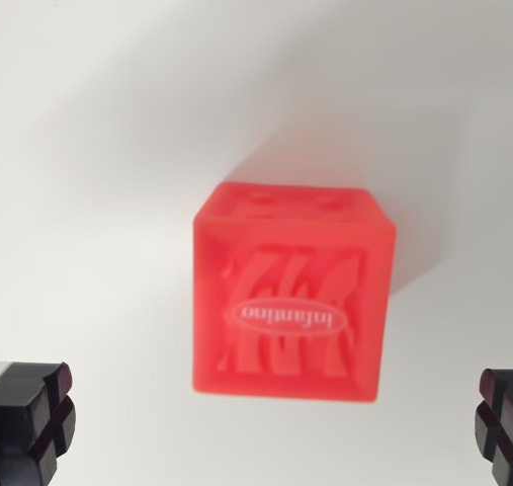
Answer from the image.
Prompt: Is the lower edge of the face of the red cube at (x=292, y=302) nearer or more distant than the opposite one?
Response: More distant

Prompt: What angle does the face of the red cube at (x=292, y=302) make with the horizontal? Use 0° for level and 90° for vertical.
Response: 3°

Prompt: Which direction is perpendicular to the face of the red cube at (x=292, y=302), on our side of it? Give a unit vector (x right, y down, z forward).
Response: [-0.04, 0.24, -0.97]

